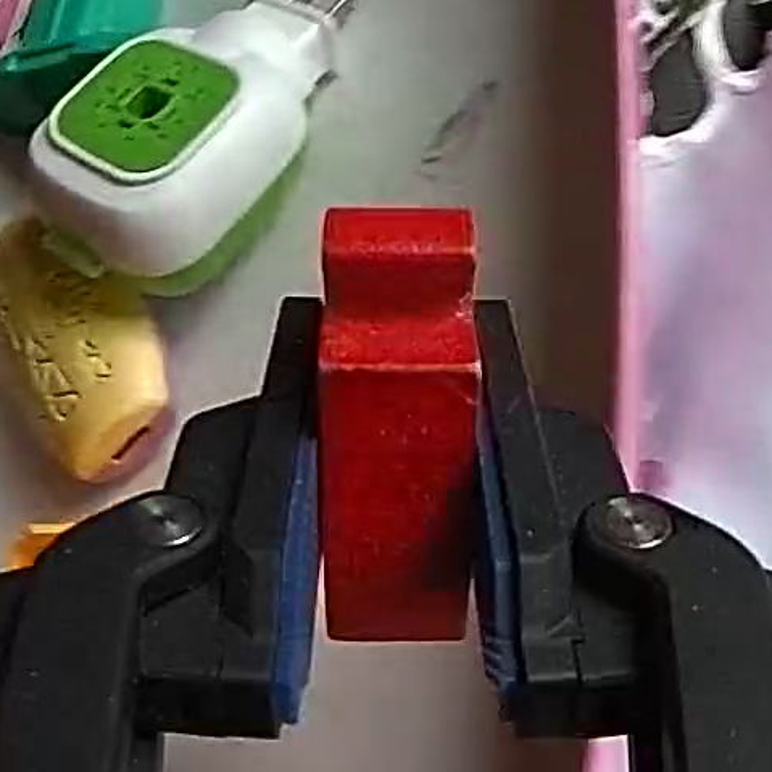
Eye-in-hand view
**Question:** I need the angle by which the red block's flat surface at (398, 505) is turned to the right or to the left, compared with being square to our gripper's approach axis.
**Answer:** 0°

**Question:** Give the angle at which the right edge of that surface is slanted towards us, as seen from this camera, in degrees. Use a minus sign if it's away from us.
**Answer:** 0

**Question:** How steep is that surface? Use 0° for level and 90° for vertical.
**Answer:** 47°

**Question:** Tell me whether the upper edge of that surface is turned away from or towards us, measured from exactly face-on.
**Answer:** Towards us

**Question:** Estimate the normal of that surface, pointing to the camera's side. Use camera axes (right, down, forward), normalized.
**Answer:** (-0.01, 0.44, -0.90)

